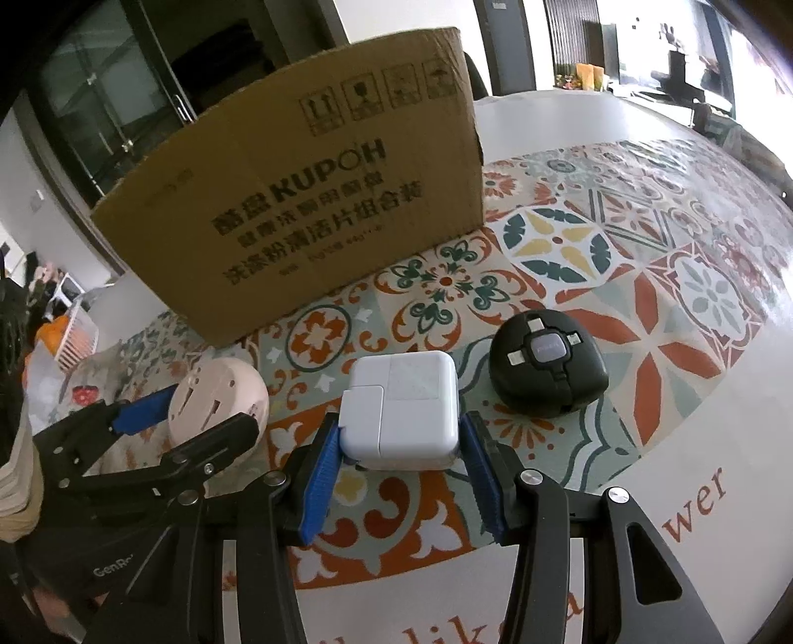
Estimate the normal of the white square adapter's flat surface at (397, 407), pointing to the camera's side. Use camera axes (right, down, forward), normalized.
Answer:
[-0.20, -0.60, -0.78]
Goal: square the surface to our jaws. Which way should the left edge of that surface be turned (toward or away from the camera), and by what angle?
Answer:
Turn it 11° toward the camera
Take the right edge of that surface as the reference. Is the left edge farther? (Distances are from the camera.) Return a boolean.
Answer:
True
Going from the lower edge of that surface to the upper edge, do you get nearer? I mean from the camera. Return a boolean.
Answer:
False
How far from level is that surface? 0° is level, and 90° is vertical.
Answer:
3°
